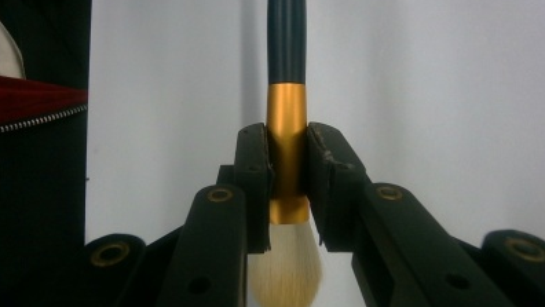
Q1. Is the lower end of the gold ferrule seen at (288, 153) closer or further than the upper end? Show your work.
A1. Ends: lower (290, 223); upper (286, 83)
Axis, upper to lower (right, down, forward): (0.03, 0.98, 0.17)
Result: Further.

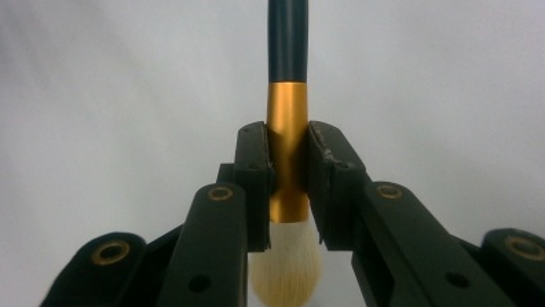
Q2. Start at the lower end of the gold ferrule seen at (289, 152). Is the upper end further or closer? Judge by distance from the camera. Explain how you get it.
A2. Ends: upper (287, 82); lower (291, 222)
Axis, lower to upper (right, down, forward): (-0.04, -0.96, -0.29)
Result: Closer.

